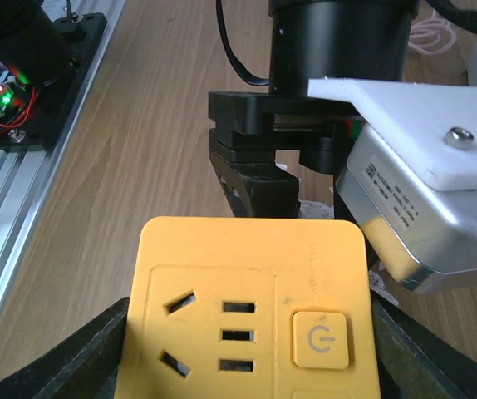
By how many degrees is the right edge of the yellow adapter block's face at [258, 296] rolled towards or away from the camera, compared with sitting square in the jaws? 1° towards the camera
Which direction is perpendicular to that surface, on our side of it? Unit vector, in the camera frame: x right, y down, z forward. [-0.04, -0.37, -0.93]
